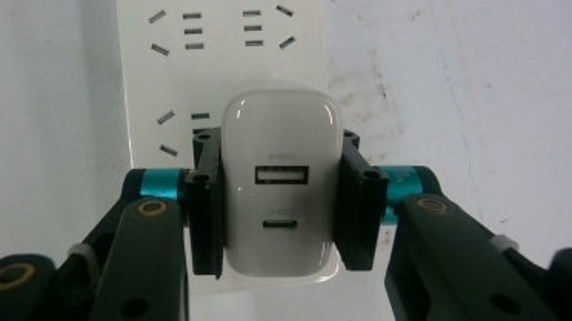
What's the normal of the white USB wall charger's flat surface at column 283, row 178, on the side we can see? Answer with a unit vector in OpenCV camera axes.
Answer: (0.11, 0.21, -0.97)
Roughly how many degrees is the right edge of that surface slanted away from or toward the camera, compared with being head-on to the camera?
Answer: away from the camera by 6 deg
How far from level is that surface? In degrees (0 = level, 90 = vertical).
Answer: 14 deg
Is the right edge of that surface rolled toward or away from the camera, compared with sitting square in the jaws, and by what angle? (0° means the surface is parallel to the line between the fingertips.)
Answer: 0 deg
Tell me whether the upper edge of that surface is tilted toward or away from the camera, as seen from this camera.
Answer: toward the camera
